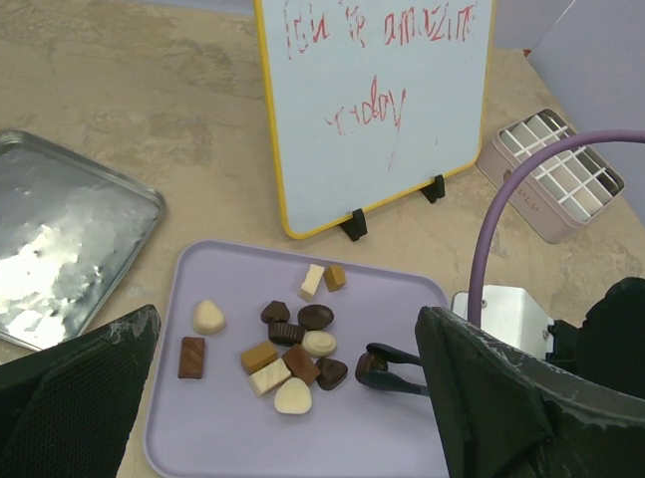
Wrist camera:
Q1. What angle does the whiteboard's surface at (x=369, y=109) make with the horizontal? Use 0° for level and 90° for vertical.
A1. 53°

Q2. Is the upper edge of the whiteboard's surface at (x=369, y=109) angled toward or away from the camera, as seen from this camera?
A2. Toward

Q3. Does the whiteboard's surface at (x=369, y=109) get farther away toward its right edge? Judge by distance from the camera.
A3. Yes

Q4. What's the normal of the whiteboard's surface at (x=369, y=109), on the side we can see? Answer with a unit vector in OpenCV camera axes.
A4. [0.62, 0.33, -0.71]

